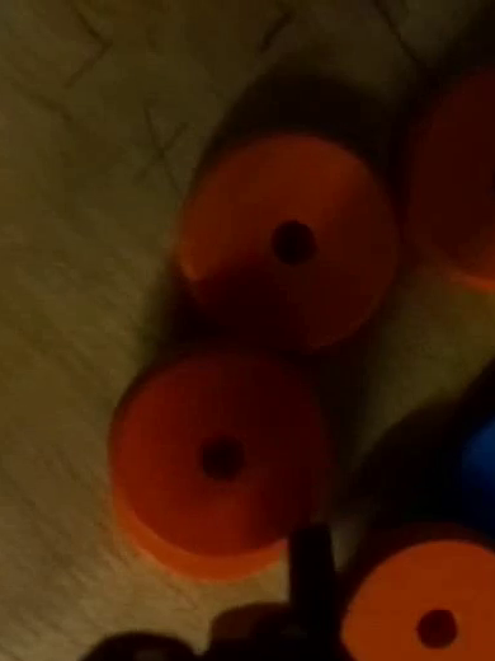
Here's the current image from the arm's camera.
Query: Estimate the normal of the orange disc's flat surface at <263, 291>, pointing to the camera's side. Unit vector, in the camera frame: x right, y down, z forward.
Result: x=0.09, y=0.16, z=-0.98
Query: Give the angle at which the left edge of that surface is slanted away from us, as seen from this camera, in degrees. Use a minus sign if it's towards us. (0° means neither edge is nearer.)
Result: -6
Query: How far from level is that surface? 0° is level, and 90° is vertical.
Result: 1°
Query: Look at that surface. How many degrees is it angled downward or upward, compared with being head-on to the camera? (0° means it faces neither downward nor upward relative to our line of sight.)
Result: 7° downward
